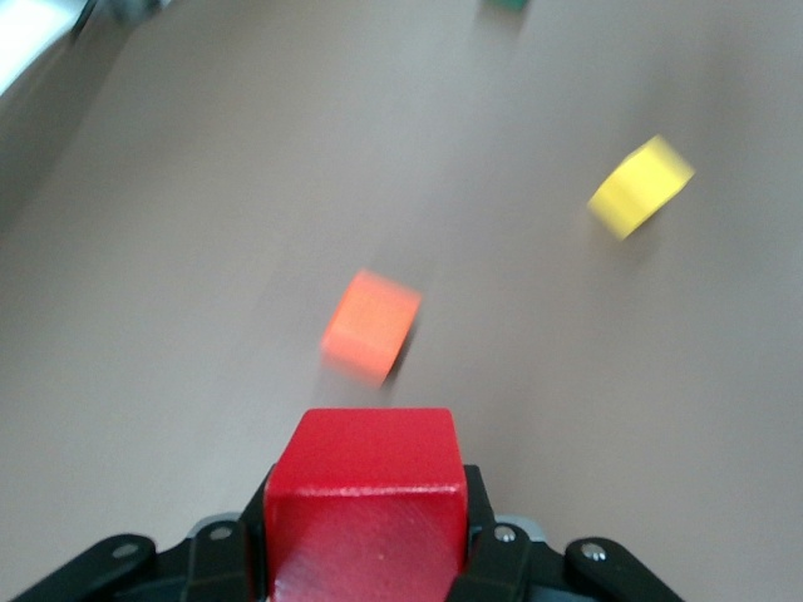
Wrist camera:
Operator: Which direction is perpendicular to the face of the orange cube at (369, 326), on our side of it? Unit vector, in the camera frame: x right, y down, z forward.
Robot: x=0.17, y=-0.40, z=-0.90
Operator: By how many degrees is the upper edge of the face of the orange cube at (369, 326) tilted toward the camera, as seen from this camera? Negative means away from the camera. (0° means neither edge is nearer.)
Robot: -21
